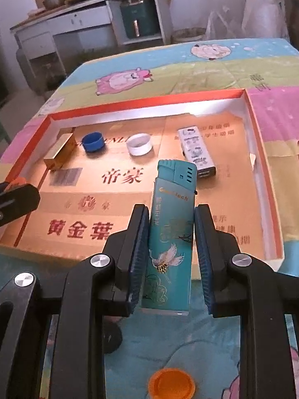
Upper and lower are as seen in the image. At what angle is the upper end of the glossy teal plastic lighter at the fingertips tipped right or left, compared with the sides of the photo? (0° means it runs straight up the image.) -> 4° right
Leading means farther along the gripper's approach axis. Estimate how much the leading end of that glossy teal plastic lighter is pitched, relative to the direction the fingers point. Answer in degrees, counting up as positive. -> 38
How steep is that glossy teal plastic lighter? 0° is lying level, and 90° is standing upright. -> 12°
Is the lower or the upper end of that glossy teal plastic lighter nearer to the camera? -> lower
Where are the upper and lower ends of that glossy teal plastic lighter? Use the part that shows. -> (176,160) and (166,313)
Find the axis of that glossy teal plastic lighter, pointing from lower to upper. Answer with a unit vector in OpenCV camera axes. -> [0.11, -0.91, 0.41]
